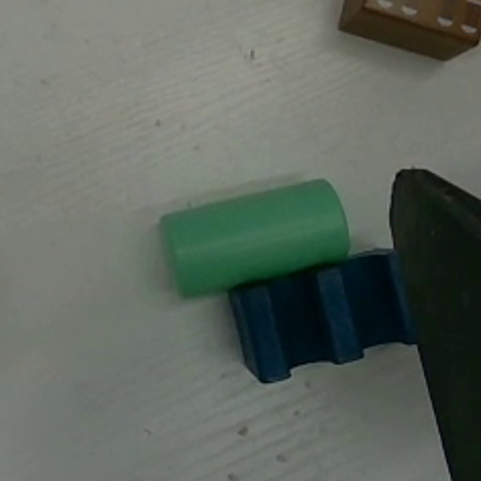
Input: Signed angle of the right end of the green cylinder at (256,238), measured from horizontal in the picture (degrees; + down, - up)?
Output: -15
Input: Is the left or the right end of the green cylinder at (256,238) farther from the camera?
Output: Right
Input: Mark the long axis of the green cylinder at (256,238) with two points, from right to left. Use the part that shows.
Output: (345,215) and (168,261)
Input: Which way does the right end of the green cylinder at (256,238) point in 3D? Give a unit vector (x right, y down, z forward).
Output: x=0.96, y=-0.25, z=0.15
